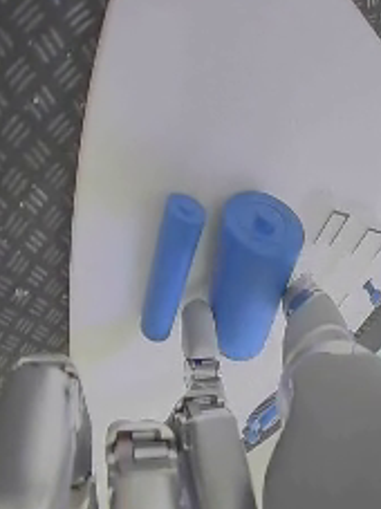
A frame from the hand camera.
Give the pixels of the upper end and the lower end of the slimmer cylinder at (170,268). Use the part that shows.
(189,196) and (153,341)
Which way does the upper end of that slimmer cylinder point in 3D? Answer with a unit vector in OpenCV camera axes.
x=0.29, y=-0.83, z=-0.48
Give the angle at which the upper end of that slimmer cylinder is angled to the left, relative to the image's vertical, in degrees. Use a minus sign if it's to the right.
-14
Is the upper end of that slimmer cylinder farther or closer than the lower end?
closer
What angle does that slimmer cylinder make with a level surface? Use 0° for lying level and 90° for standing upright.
5 deg
